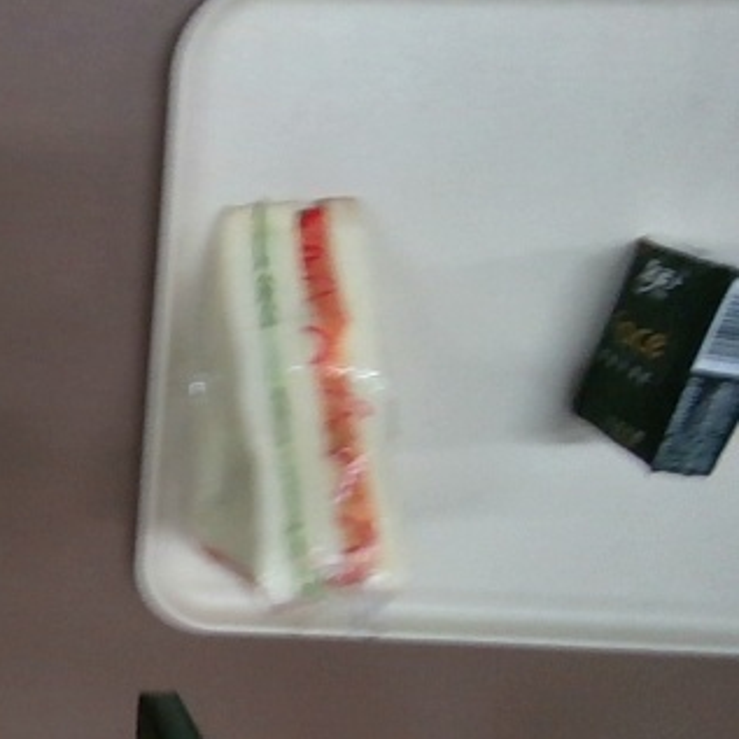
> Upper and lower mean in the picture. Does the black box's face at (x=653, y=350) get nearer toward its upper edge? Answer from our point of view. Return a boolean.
false
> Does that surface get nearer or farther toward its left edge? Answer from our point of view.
farther
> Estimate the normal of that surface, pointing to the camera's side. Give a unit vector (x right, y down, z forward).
[-0.90, -0.11, -0.43]
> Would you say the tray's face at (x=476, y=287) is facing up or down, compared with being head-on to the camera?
down
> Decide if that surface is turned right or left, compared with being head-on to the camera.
right
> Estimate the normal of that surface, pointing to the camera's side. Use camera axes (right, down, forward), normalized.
[0.29, 0.32, -0.90]
